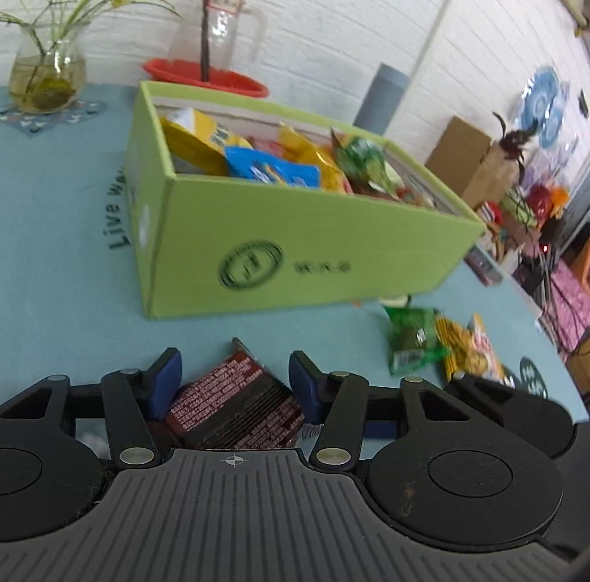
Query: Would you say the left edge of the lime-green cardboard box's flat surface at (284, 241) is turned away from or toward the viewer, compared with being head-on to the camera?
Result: Toward the viewer.
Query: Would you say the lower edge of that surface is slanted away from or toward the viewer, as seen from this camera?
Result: Away from the viewer.
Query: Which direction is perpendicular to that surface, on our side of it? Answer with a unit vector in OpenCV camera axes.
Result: (0.41, 0.75, -0.52)
